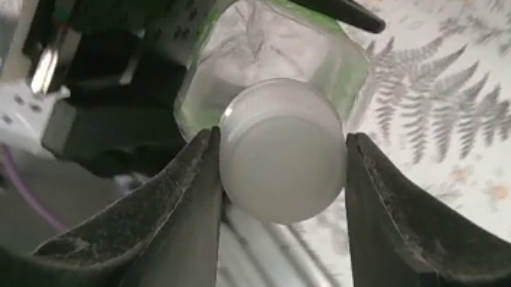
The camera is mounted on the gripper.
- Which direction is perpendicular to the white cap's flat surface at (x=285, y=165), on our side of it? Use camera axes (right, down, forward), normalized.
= (-0.01, 0.32, -0.95)
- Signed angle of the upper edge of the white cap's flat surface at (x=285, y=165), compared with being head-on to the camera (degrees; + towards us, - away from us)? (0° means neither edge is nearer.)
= 21
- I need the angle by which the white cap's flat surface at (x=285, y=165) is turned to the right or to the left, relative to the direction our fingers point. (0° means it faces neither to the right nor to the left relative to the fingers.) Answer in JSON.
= {"direction": "right", "degrees": 4}
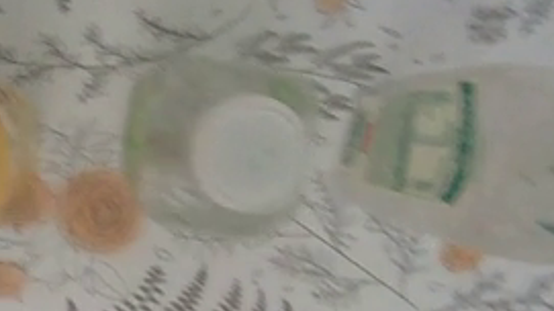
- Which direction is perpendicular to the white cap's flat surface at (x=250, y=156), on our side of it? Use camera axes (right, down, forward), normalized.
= (0.18, 0.10, -0.98)
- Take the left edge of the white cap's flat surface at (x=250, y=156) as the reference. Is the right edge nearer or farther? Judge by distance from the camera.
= farther
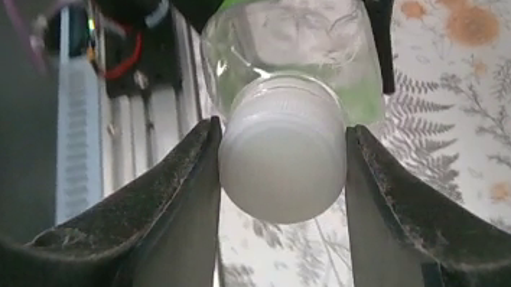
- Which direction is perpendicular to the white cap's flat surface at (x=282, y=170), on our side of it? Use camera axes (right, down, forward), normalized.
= (-0.05, 0.50, -0.87)
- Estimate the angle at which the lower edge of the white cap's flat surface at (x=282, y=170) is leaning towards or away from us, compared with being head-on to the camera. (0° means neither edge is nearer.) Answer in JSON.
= {"direction": "away", "degrees": 32}
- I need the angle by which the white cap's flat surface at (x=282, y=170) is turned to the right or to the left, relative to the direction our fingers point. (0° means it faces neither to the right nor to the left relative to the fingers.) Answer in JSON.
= {"direction": "right", "degrees": 1}
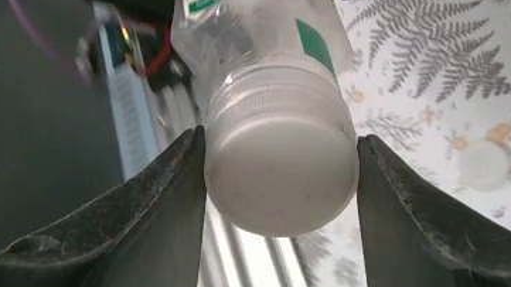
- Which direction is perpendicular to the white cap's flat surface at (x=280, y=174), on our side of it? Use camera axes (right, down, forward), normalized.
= (0.02, 0.62, -0.79)
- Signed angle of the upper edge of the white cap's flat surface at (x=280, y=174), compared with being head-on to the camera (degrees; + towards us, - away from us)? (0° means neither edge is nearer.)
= 41
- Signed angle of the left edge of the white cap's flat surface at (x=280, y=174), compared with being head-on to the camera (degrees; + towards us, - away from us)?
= 4
